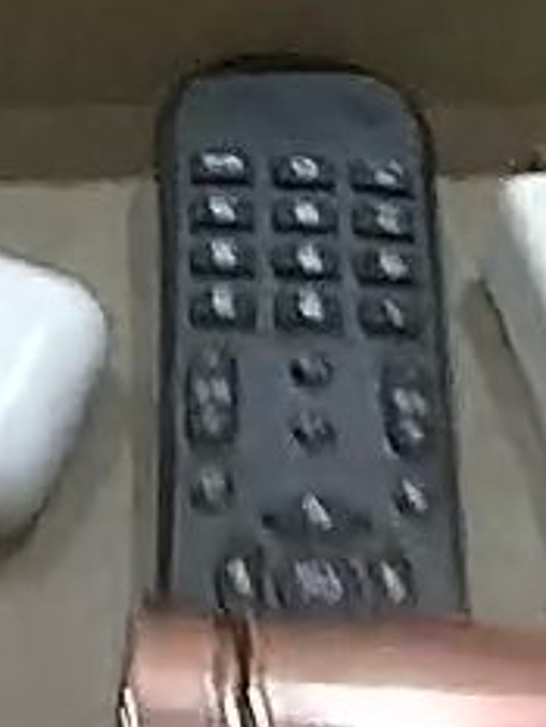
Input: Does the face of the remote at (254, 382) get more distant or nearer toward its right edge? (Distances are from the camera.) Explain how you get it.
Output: Normal (right, down, forward): x=0.15, y=-0.54, z=-0.83
Result: more distant
